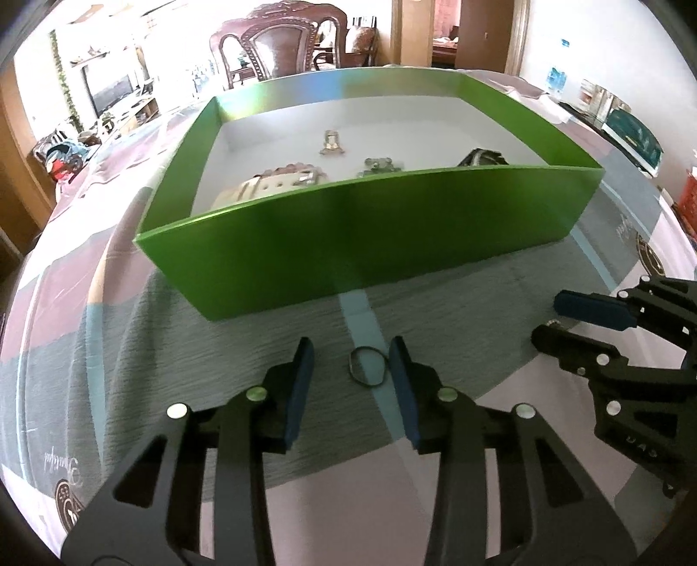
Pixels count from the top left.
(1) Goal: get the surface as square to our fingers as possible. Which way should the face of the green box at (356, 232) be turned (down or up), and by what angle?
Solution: turn it up by 40°
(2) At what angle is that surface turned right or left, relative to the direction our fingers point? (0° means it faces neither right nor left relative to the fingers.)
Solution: right by 17°
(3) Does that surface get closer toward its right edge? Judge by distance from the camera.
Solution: no
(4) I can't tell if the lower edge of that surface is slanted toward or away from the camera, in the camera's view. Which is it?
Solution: away
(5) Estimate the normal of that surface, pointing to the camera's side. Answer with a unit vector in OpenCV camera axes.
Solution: (0.24, 0.81, -0.54)
